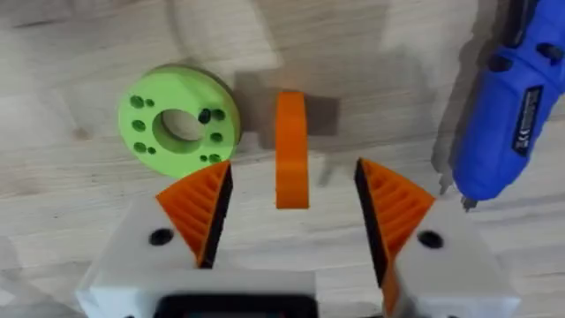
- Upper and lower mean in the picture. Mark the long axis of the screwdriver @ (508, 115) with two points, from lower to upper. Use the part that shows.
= (472, 212) and (552, 0)
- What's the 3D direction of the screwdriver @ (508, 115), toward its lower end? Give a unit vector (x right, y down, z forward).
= x=-0.02, y=0.87, z=0.48
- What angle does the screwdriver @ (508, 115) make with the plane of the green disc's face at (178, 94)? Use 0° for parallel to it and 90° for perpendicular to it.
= 3 degrees
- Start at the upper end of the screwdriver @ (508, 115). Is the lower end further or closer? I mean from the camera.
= further
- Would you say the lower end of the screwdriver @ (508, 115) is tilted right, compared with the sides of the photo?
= no
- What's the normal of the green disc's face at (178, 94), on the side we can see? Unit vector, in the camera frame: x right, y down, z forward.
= x=-0.02, y=0.53, z=-0.85
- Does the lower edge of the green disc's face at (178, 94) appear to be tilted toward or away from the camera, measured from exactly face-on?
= away
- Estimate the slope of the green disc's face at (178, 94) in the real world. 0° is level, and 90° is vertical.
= 0 degrees
